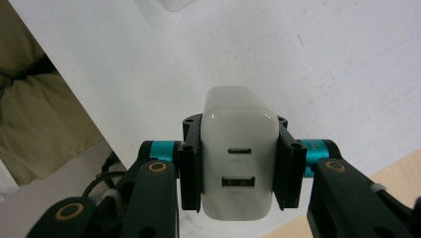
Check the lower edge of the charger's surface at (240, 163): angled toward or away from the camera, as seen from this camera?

away from the camera

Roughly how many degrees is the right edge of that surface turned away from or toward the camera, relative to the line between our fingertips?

0 deg

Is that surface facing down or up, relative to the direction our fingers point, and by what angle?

1 deg up

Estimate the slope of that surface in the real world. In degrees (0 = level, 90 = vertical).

9 deg

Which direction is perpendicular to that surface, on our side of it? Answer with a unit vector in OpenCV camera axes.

x=0.00, y=0.30, z=-0.96

